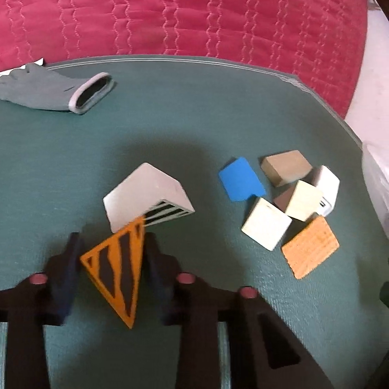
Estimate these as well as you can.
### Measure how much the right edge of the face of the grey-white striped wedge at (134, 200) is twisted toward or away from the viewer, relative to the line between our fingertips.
45 deg toward

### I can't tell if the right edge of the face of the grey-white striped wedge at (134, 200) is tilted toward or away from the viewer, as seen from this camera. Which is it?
toward

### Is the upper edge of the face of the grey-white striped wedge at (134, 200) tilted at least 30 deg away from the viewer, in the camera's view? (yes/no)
no

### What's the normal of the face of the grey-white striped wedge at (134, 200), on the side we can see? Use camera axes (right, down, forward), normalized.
[-0.41, -0.24, -0.88]

